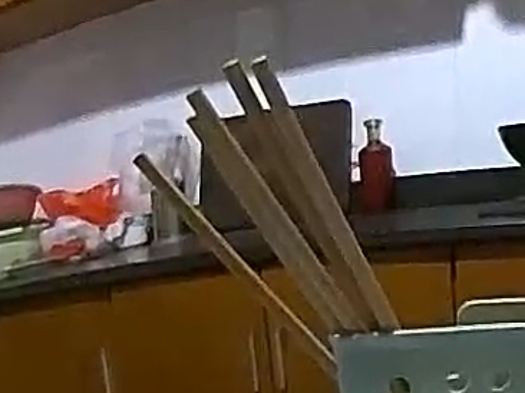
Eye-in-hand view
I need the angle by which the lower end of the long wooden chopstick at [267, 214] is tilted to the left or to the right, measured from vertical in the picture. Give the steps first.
Ends: lower [349, 335]; upper [189, 93]
Result: 33 deg right.
